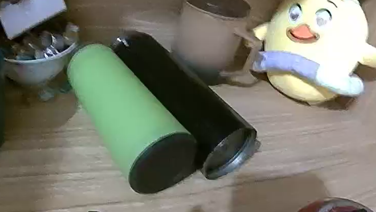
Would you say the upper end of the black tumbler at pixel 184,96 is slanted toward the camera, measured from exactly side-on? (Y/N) N
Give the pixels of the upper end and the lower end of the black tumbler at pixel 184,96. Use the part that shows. 123,31 and 245,161
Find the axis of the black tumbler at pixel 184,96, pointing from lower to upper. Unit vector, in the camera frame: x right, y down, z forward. x=-0.56, y=-0.61, z=0.57
